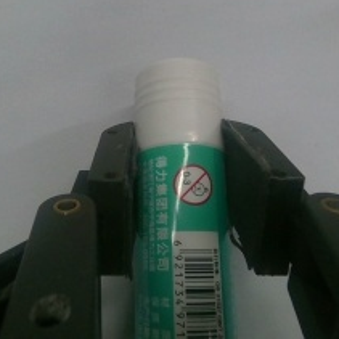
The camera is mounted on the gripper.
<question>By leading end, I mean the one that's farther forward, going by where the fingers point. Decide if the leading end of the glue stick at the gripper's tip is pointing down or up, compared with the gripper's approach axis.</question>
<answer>up</answer>
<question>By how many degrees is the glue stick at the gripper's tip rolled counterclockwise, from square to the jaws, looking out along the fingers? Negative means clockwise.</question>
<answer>1</answer>
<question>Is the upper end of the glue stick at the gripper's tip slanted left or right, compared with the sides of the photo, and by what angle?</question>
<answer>2 degrees left</answer>
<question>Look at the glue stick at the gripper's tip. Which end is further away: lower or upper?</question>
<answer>the upper end</answer>
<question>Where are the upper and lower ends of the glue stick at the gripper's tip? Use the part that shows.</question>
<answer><174, 59> and <185, 338></answer>
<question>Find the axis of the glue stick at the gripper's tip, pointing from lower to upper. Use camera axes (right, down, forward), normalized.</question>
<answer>x=-0.03, y=-0.98, z=0.21</answer>
